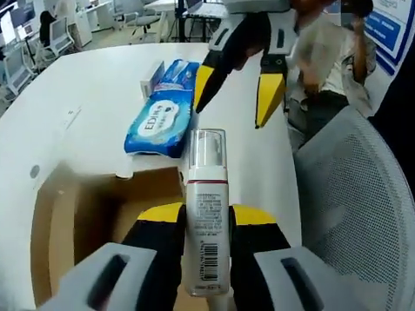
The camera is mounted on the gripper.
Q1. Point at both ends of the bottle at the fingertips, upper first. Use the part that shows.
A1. (207, 129) and (207, 296)

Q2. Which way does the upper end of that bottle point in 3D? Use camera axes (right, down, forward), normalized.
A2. [0.00, -0.90, 0.44]

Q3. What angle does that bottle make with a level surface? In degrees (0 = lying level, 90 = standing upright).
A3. 8 degrees

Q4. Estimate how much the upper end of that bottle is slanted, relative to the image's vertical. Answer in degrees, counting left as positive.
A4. 0

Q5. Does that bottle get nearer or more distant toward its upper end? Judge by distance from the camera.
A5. more distant

